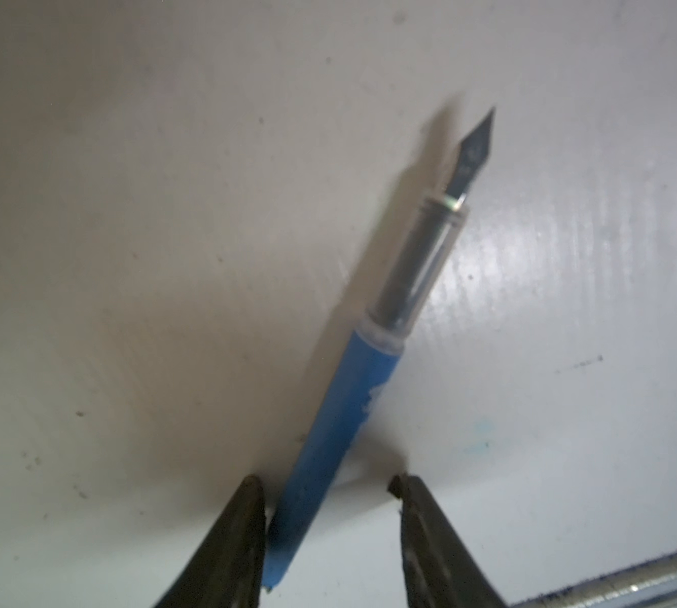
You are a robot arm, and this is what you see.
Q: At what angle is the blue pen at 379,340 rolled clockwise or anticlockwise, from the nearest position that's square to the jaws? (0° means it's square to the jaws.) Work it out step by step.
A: Ends: upper 495,109; lower 258,581
Axis, lower to upper (right, down, forward): x=0.43, y=-0.87, z=-0.22
Fingers: x=-0.02, y=-0.45, z=0.89
Result: Clockwise by 26°
